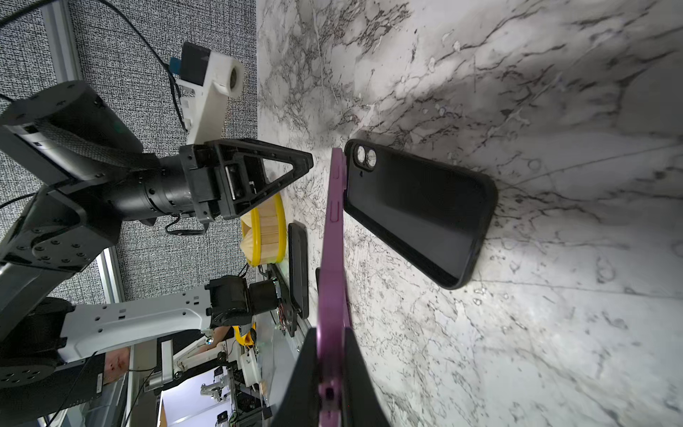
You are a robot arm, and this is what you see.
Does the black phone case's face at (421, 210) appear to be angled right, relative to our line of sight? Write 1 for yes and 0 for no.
0

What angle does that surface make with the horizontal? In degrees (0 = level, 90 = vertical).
1 degree

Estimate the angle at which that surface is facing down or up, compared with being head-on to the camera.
down by 7 degrees

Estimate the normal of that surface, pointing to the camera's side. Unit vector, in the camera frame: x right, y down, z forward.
[-0.86, 0.09, -0.49]

